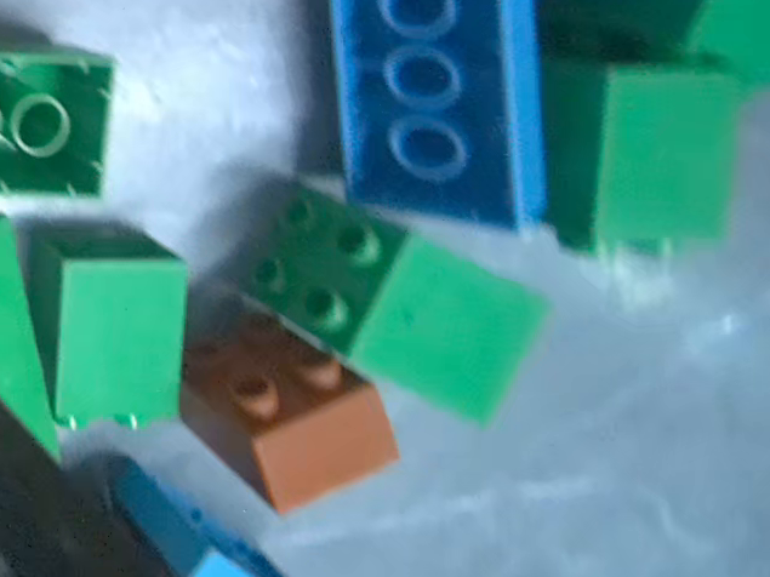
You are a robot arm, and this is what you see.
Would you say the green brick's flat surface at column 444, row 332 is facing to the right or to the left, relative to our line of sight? To the right
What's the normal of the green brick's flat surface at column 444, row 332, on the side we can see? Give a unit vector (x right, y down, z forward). x=0.64, y=0.35, z=-0.68
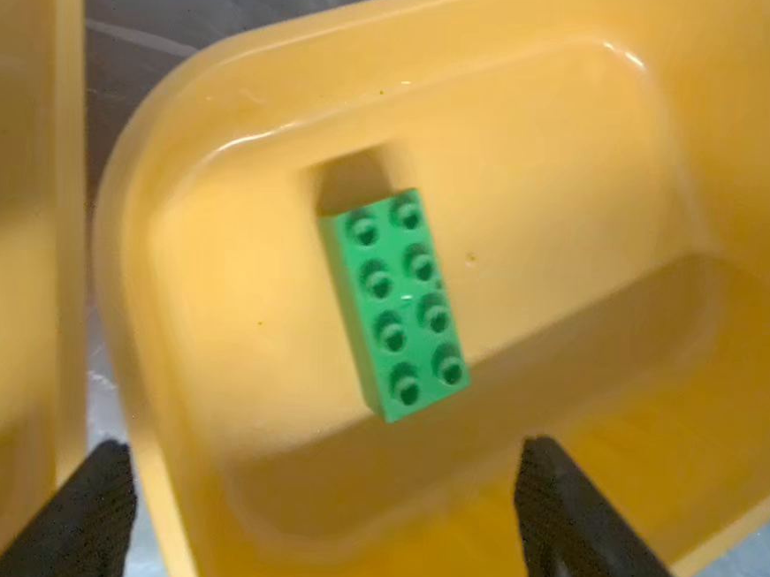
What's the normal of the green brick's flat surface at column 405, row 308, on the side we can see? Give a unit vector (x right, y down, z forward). x=0.37, y=0.06, z=-0.93
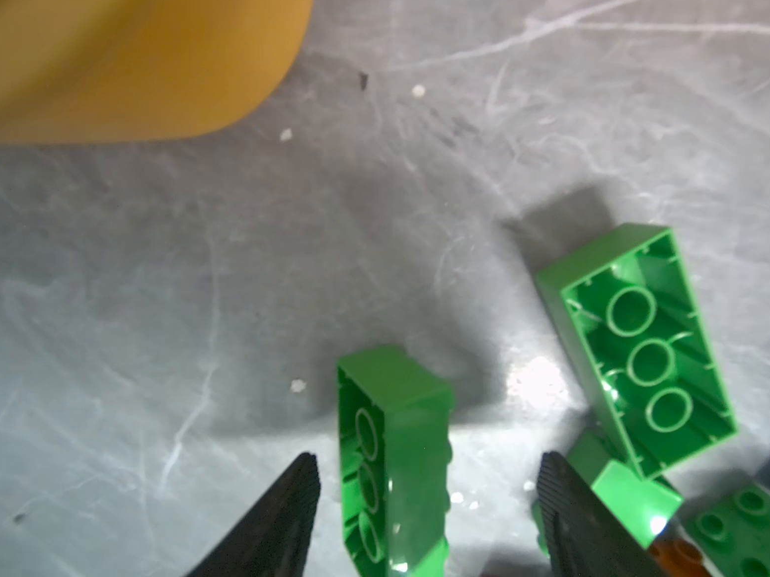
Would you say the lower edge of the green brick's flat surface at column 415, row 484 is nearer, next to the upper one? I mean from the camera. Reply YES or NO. NO
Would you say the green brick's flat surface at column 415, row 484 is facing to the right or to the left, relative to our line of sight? To the right
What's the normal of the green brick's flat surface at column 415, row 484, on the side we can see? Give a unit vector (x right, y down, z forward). x=0.40, y=0.14, z=-0.90
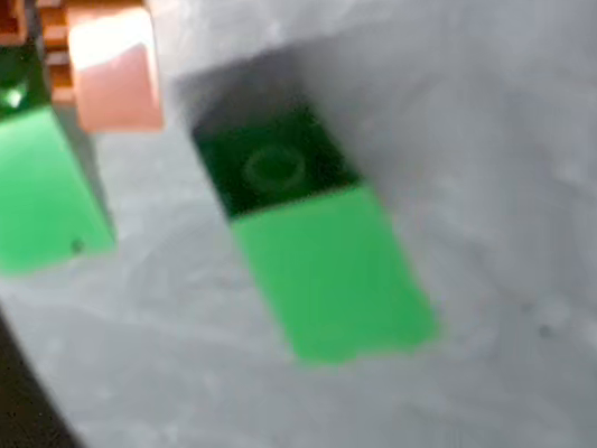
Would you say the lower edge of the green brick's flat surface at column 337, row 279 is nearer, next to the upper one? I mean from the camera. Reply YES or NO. NO
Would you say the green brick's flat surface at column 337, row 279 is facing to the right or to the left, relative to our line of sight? To the right
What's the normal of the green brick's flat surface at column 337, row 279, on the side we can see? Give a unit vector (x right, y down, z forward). x=0.26, y=0.60, z=-0.75
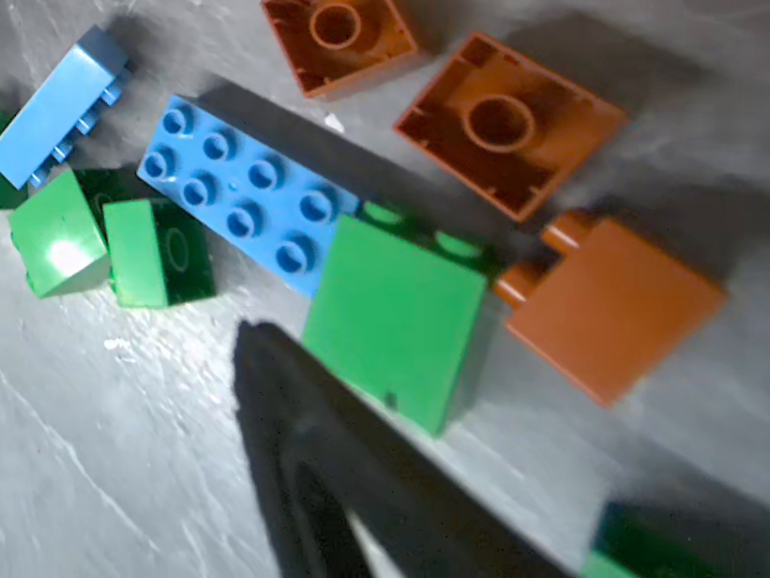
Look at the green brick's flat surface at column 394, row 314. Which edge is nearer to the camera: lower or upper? The upper edge
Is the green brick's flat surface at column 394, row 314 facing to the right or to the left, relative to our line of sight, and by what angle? 16 deg to the left
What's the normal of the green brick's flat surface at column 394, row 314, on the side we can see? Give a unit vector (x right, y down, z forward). x=-0.28, y=0.12, z=-0.95
